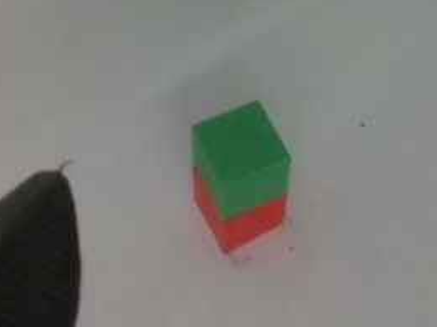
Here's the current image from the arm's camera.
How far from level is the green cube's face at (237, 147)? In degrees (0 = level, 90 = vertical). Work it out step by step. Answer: Normal (right, down, forward): x=-0.03, y=-0.46, z=-0.89
Up: x=-0.06, y=-0.46, z=-0.88
Result: 2 degrees.
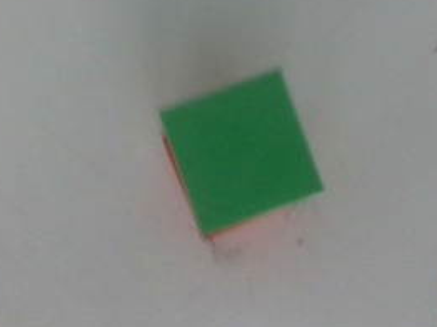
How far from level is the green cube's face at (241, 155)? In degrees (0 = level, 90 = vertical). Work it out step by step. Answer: Normal (right, down, forward): x=0.02, y=-0.05, z=-1.00
Up: x=0.00, y=-0.10, z=-1.00
Result: 3 degrees.
